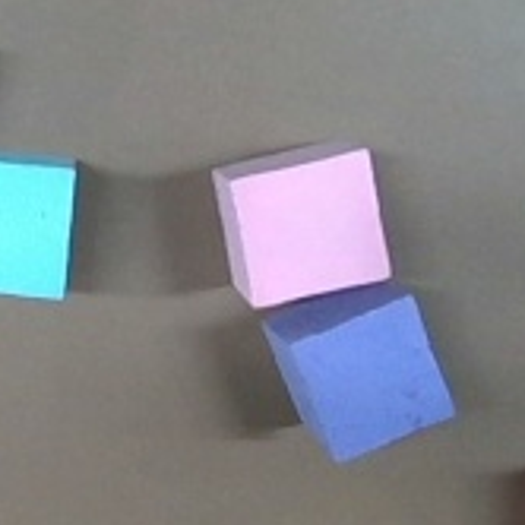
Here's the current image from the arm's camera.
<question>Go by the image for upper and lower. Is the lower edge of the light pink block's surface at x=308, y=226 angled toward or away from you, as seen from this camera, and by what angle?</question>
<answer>7° away</answer>
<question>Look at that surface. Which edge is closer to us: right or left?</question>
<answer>left</answer>
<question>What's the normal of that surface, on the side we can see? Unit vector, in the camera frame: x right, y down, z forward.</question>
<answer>[0.19, 0.15, -0.97]</answer>
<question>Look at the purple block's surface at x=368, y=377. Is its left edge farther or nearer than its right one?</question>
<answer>nearer</answer>
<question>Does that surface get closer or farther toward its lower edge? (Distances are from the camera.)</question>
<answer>farther</answer>
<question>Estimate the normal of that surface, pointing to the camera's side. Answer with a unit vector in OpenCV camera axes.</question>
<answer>[0.20, 0.16, -0.97]</answer>
